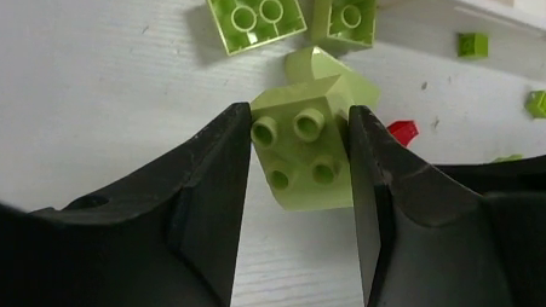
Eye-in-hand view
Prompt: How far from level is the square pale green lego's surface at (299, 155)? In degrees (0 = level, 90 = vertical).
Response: 47°

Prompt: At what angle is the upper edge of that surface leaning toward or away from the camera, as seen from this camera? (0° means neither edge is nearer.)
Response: 27° toward

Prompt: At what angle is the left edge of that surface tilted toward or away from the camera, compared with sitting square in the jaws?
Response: 12° away

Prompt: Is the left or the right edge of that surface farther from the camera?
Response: left

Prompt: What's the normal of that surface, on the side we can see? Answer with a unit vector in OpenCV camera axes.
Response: (-0.30, 0.43, -0.85)

